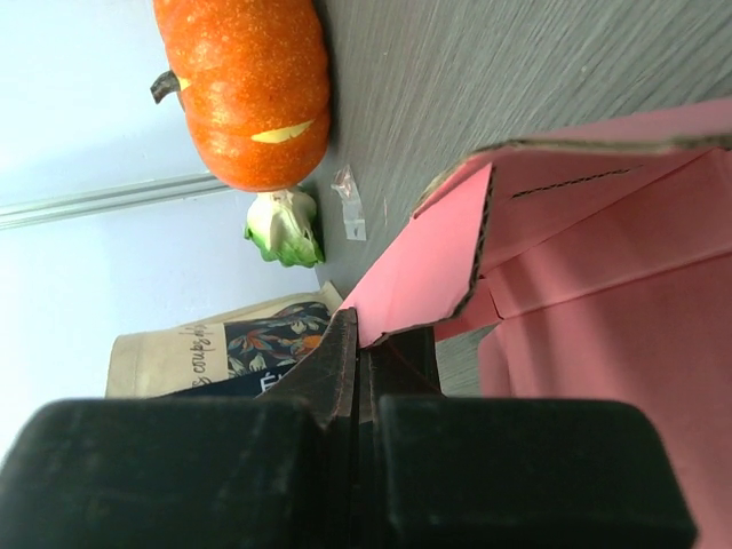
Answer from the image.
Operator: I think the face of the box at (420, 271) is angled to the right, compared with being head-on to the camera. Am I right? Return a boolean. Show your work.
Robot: Normal (right, down, forward): x=-0.93, y=-0.29, z=-0.23
Result: false
